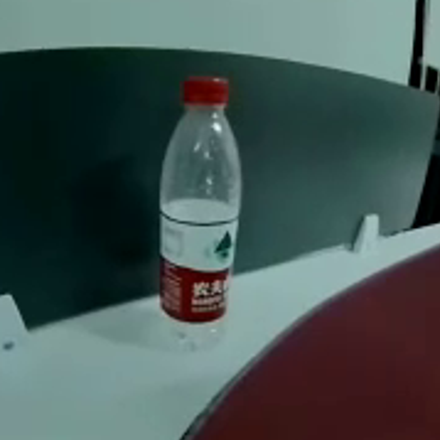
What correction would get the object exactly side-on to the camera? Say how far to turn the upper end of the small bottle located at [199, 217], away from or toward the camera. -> turn it 14 deg away from the camera
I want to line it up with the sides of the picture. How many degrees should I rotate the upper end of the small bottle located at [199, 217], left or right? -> turn it 5 deg left
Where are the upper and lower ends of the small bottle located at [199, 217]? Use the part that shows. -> [209, 77] and [187, 348]
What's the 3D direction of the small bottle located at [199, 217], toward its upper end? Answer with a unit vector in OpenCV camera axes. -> [0.10, -0.97, -0.22]
